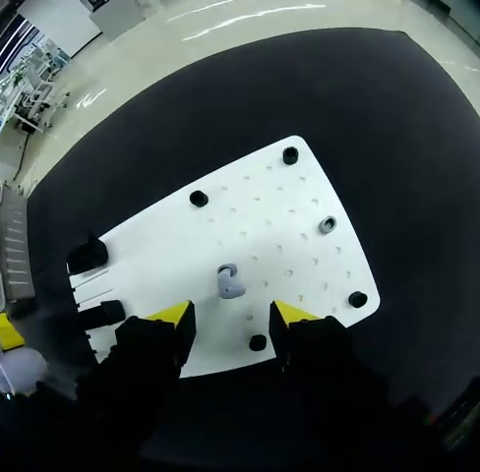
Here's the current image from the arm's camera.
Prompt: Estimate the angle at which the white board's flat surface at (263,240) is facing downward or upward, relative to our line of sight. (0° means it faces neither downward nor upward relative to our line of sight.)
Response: up by 5°

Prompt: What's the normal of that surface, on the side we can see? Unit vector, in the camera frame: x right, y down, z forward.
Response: x=-0.19, y=-0.11, z=-0.98

